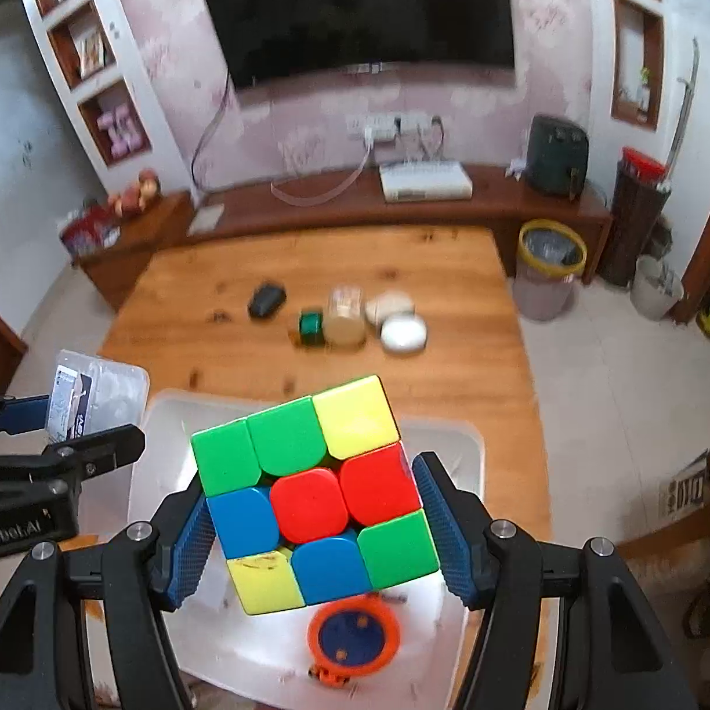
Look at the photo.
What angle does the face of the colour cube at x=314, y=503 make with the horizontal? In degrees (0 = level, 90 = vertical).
22°

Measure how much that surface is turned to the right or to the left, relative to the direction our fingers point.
Left by 7°

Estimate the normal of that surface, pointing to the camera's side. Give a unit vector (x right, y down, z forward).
x=-0.02, y=-0.28, z=-0.96

